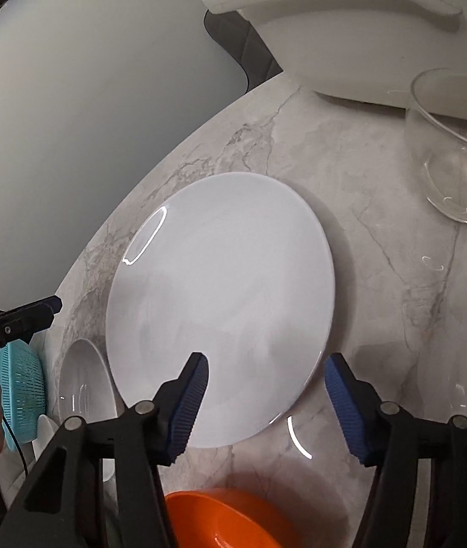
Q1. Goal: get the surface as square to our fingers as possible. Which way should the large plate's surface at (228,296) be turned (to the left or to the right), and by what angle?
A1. turn it 28° right

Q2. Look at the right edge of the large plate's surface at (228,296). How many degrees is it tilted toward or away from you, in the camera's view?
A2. 33° toward

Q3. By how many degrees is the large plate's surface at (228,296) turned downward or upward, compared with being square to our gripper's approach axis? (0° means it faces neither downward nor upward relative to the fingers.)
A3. 29° up

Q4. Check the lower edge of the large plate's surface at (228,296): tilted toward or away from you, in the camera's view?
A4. toward

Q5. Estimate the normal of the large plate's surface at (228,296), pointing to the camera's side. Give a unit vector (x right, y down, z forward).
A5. x=-0.52, y=-0.27, z=-0.81

